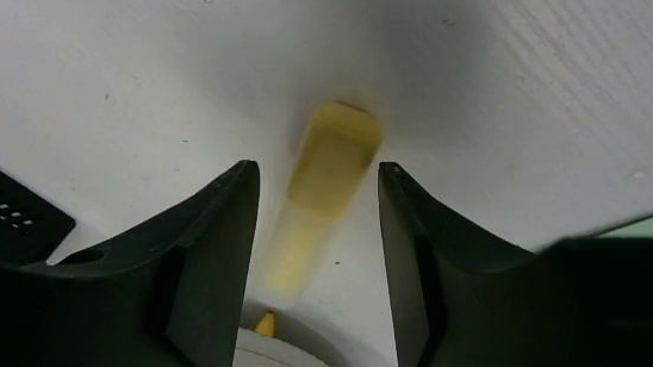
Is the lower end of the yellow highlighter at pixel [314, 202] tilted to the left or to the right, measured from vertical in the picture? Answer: to the left
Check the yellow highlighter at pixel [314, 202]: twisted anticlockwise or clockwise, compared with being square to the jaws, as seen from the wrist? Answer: clockwise
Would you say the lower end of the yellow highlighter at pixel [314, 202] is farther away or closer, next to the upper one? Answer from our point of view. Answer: farther away
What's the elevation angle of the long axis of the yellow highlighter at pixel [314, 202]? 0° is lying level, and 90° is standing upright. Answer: 4°
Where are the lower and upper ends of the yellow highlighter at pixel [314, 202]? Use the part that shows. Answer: [270, 304] and [355, 107]
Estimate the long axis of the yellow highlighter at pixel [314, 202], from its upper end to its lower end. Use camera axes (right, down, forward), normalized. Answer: (-0.27, 0.61, 0.75)
